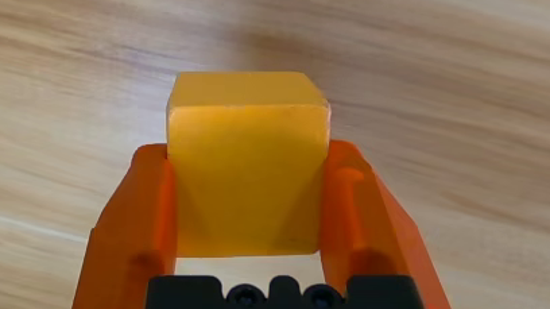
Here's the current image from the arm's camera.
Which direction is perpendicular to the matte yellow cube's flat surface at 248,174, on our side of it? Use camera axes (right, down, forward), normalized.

(0.09, 0.38, -0.92)

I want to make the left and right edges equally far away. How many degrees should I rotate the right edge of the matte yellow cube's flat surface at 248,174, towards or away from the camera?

Turn it towards the camera by 2°.

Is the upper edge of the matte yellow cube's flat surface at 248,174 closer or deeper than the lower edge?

Closer.

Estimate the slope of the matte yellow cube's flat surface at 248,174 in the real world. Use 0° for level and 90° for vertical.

7°.

